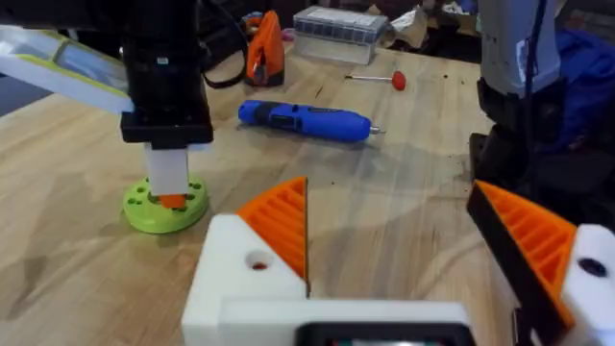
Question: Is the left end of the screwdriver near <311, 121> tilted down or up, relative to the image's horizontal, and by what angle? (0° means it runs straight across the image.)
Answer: 10° up

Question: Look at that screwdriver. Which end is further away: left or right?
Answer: left

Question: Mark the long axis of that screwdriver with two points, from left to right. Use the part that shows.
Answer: <239, 107> and <383, 134>

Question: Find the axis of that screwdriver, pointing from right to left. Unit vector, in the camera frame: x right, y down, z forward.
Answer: (-0.96, -0.20, 0.18)

